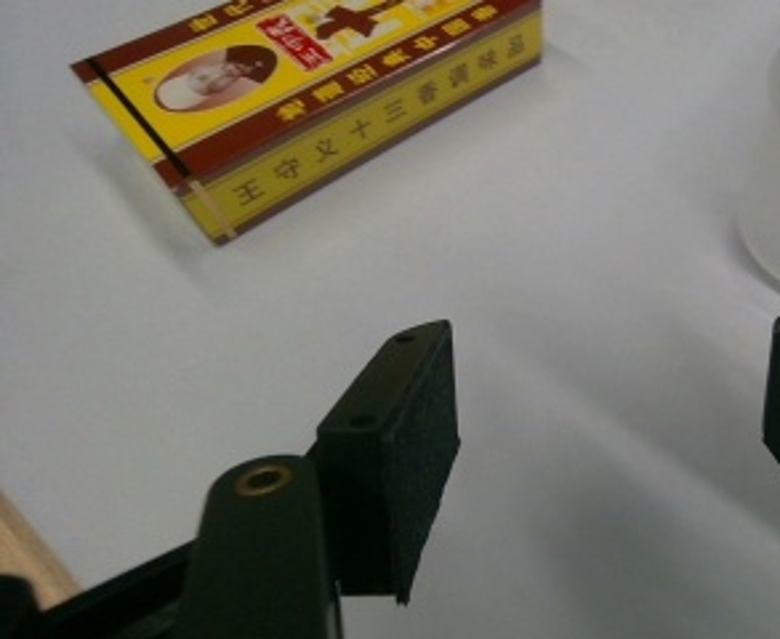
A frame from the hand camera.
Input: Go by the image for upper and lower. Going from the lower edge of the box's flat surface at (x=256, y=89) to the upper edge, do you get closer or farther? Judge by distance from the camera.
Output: farther
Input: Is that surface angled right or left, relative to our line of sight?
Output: left
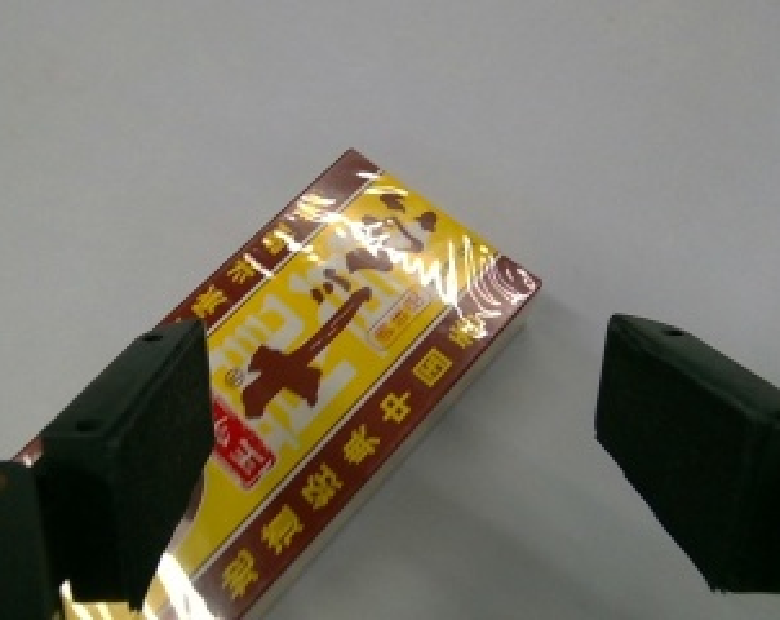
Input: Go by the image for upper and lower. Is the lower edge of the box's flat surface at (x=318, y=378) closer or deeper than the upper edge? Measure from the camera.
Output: closer
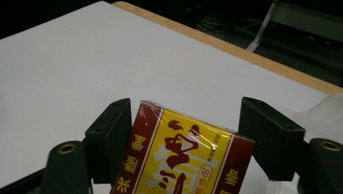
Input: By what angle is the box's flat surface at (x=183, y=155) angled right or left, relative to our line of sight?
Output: left by 1°
